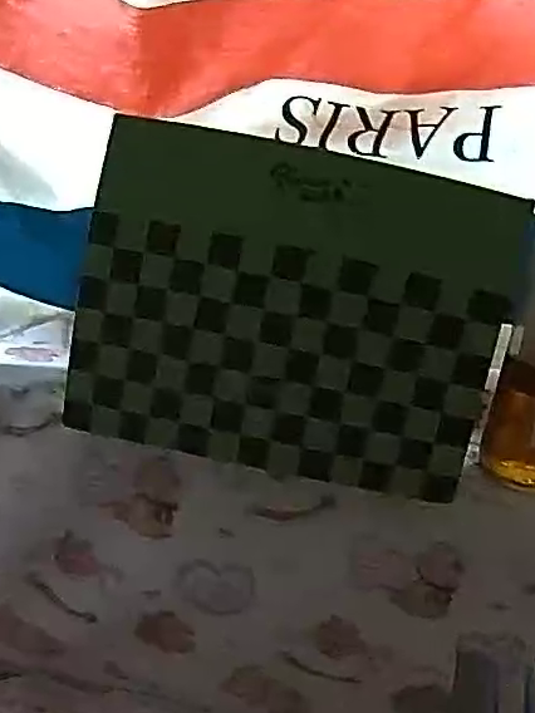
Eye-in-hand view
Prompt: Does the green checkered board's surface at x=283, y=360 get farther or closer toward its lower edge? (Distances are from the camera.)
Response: farther

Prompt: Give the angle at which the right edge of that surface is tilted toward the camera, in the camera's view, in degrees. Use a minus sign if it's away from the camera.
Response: 6

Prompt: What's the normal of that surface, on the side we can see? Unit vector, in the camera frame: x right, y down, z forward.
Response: x=-0.13, y=0.22, z=-0.97

